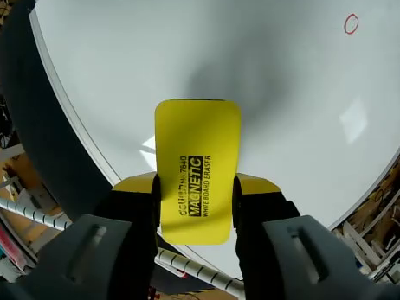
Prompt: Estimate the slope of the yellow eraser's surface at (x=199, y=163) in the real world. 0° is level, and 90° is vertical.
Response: 7 degrees

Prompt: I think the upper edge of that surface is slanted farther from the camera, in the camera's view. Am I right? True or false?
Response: False

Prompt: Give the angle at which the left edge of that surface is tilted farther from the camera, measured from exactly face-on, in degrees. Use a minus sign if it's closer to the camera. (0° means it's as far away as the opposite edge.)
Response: -1

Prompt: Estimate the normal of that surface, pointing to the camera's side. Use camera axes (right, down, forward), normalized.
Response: x=0.01, y=0.24, z=-0.97

